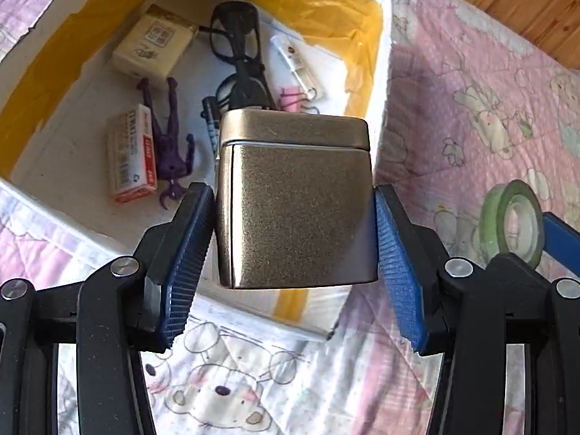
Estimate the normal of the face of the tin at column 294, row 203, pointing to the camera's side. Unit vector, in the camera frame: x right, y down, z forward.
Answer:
(0.16, -0.03, -0.99)
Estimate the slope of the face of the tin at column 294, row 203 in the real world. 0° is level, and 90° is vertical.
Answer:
16 deg
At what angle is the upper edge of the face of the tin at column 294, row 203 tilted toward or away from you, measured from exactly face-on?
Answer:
away by 4 deg
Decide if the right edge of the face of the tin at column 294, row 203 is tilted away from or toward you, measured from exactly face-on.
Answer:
away
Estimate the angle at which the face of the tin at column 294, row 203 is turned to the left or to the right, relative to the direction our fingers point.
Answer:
right by 10 deg
